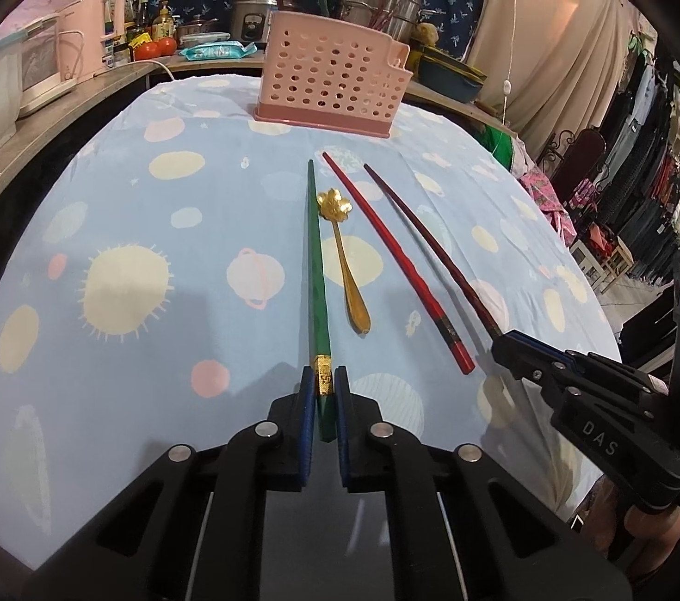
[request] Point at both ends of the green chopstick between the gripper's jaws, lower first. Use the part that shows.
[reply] column 327, row 441 and column 310, row 160
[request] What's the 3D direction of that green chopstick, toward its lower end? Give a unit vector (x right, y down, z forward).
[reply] (0.09, 0.80, -0.59)
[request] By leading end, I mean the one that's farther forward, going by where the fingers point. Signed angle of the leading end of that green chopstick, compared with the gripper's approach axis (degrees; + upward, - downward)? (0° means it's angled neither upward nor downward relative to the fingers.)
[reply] 38
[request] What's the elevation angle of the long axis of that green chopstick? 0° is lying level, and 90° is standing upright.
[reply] 4°.
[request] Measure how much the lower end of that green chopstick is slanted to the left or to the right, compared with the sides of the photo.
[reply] To the right by 3°.
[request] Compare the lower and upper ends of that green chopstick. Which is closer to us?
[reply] The lower end.
